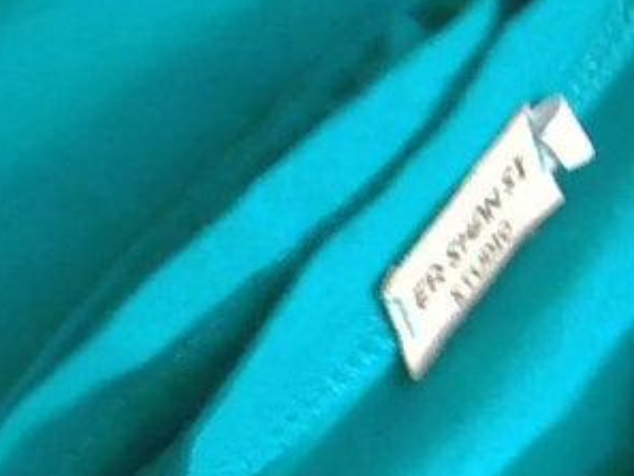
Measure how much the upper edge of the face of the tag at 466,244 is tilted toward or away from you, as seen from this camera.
0°
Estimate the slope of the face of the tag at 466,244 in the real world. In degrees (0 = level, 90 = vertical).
1°
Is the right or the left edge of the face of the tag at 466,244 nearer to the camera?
the left edge
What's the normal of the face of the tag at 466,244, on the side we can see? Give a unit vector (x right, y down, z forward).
[0.76, -0.02, -0.65]
